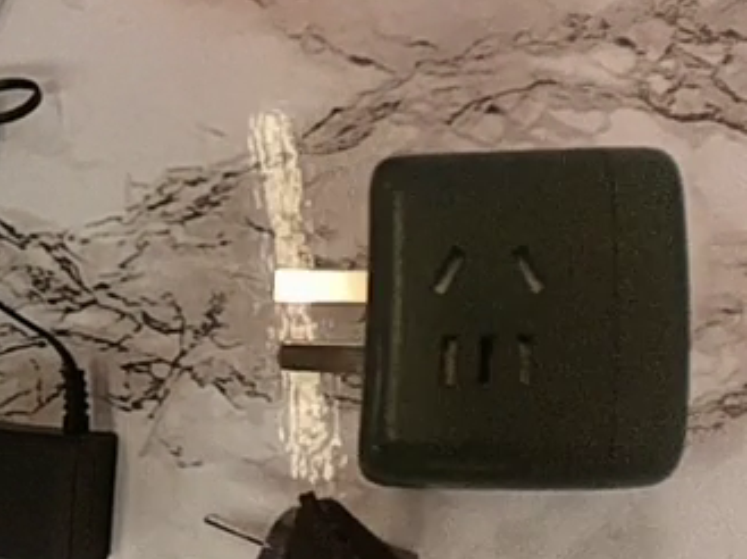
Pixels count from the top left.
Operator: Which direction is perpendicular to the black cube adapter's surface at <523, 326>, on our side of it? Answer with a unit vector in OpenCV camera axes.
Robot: [-0.04, -0.13, -0.99]
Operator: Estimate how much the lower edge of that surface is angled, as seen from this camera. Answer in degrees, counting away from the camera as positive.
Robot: -4
